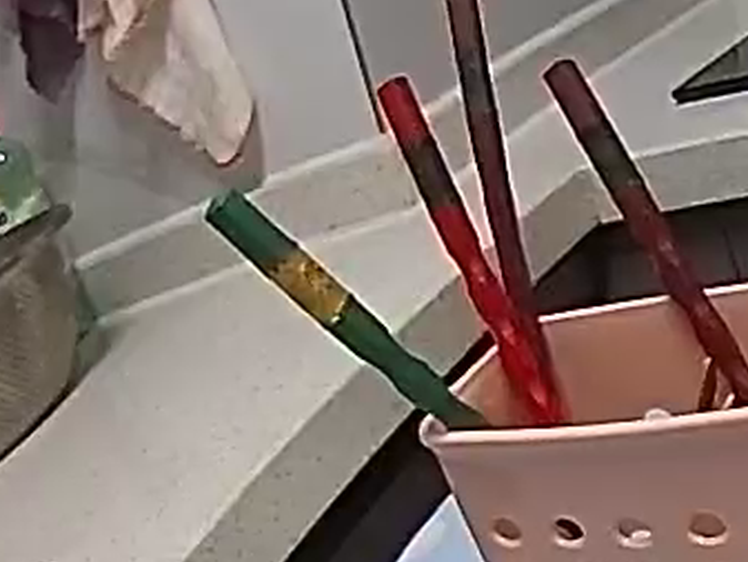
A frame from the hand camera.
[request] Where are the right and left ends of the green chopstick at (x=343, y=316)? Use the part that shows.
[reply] (x=478, y=434) and (x=213, y=198)
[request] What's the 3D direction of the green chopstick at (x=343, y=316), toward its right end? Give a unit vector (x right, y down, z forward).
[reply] (0.72, 0.63, 0.28)
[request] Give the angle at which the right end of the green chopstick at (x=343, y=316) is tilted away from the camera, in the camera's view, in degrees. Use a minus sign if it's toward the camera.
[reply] 17
